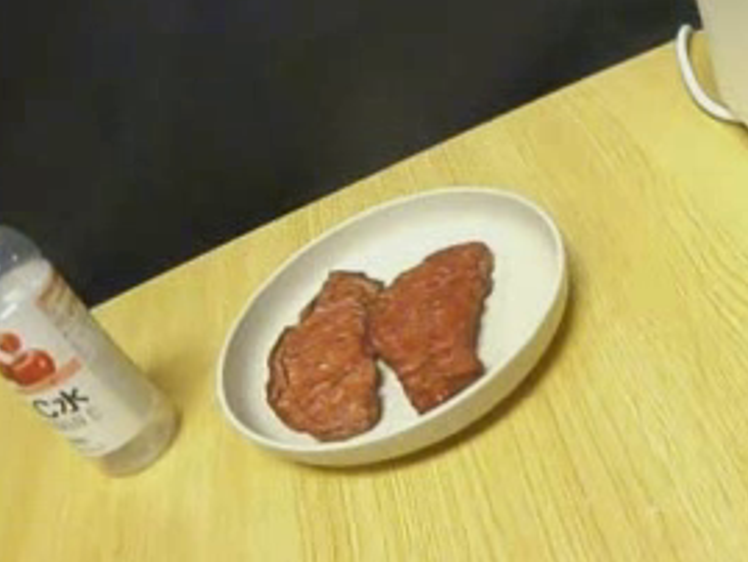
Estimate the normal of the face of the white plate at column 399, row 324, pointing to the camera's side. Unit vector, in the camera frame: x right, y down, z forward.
[-0.44, -0.67, -0.59]

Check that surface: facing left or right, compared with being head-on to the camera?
left

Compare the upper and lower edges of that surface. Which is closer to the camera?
lower

